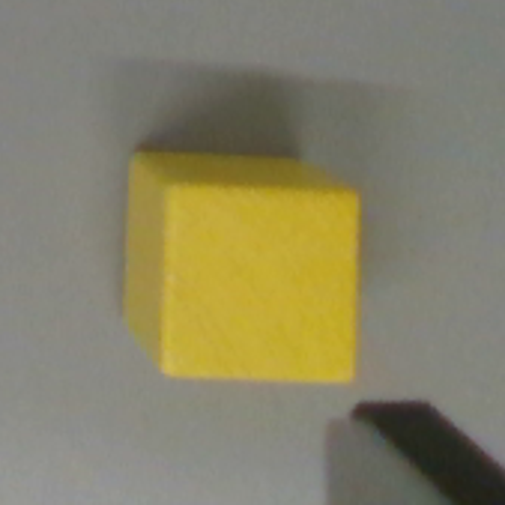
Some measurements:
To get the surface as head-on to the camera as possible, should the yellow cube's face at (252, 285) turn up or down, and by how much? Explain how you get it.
Normal (right, down, forward): [0.24, 0.19, -0.95]
Result: turn it 12 degrees up
